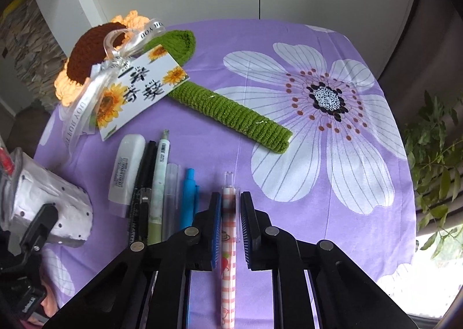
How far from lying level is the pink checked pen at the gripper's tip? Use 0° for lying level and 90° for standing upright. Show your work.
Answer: Ends: upper [228, 172]; lower [228, 328]
Axis, lower to upper (right, down, forward): x=0.00, y=-0.97, z=0.26
Up: x=-0.06, y=-0.36, z=-0.93
Result: 6 degrees
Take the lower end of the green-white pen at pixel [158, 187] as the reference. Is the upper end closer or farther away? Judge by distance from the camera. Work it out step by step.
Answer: Ends: upper [167, 130]; lower [154, 245]
Axis, lower to upper (right, down, forward): x=0.00, y=-0.93, z=0.36
Result: Farther away
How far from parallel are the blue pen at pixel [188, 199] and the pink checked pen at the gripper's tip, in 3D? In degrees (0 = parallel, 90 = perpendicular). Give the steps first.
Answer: Ends: upper [191, 168]; lower [187, 230]
Axis, lower to upper (right, down, forward): x=0.00, y=-0.92, z=0.40
Other ends: upper [228, 172]; lower [228, 328]
Other axis, lower to upper: x=0.00, y=-0.97, z=0.26
Result: 8 degrees
